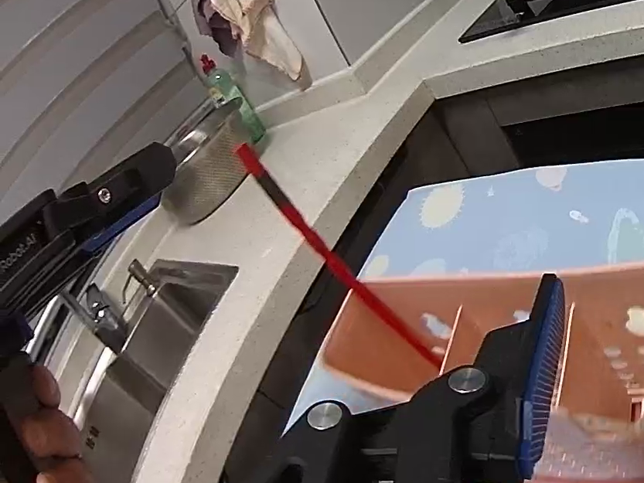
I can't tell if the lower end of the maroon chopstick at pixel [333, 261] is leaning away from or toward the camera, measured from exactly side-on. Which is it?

Away.

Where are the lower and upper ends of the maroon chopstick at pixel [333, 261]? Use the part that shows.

[441, 365] and [238, 145]

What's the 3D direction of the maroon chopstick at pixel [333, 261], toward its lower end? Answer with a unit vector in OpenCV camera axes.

(0.68, 0.71, 0.15)

